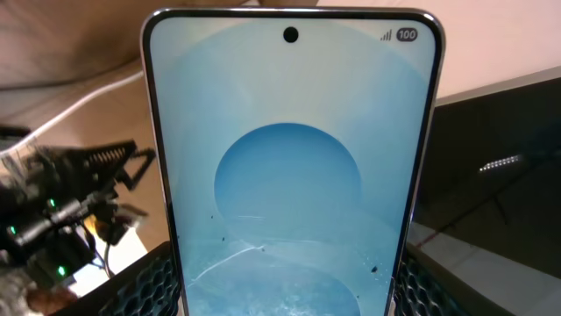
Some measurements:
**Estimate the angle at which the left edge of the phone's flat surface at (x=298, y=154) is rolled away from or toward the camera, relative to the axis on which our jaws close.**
1° away.

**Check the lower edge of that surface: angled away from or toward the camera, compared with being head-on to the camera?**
Away.

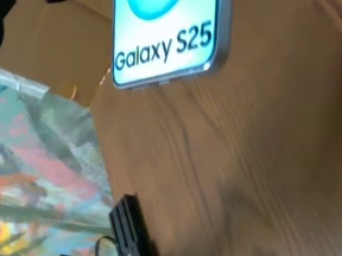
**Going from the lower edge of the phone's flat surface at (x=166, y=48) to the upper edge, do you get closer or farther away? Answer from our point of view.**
Farther away.

